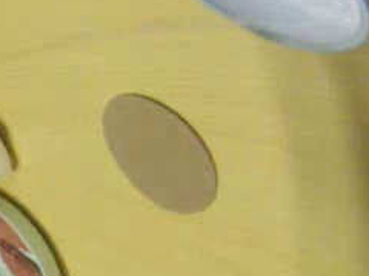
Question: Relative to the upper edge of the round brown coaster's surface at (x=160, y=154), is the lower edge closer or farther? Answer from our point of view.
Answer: farther

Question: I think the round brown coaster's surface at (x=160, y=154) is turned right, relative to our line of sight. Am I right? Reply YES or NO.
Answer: NO

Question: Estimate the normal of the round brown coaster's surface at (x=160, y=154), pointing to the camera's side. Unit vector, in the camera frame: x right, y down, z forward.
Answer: (-0.66, 0.36, -0.65)

